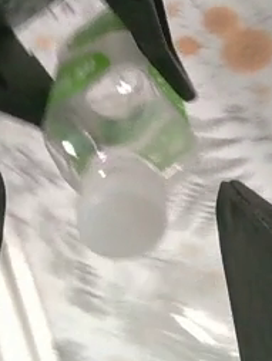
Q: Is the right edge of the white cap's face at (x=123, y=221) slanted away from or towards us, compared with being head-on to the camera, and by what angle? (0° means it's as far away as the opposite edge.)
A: 1° away
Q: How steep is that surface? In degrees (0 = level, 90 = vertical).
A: 42°
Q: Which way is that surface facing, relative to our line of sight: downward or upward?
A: down
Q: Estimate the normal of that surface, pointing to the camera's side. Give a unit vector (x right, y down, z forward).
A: x=0.04, y=0.35, z=-0.94
